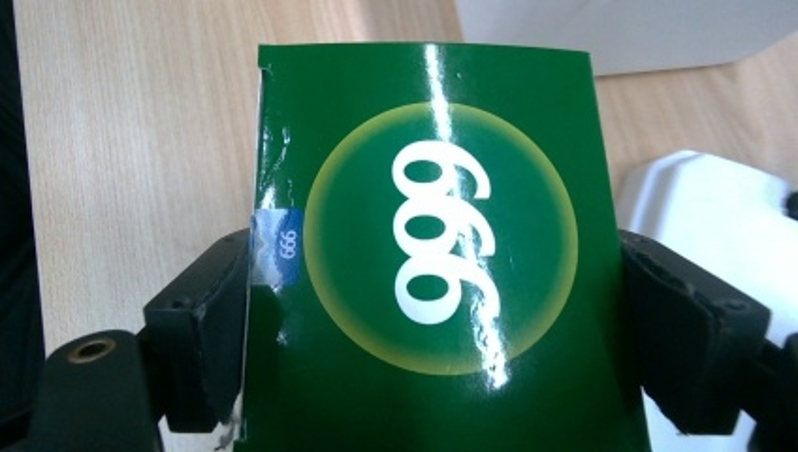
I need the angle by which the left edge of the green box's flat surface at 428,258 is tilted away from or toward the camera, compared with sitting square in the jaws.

2 degrees toward the camera

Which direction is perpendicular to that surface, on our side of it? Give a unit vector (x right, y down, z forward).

x=0.05, y=-0.18, z=-0.98

